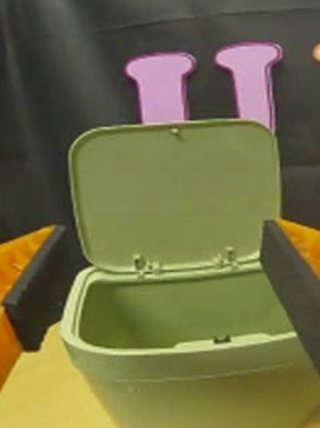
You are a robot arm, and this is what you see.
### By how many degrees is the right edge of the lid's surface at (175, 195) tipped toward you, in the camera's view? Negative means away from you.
-8

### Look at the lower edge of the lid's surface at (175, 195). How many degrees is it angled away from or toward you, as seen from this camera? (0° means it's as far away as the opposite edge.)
16 degrees away from me.

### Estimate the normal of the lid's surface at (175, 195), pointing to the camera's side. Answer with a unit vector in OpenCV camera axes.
x=0.10, y=0.32, z=-0.94

